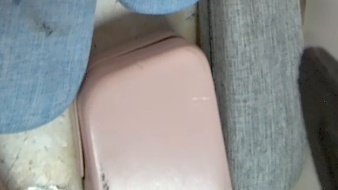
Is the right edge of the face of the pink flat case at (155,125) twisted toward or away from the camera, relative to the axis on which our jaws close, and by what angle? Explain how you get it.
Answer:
Normal (right, down, forward): (0.45, 0.33, -0.83)
Line between the fingertips: (1.00, -0.02, 0.07)
Result: Away from the camera by 22 degrees
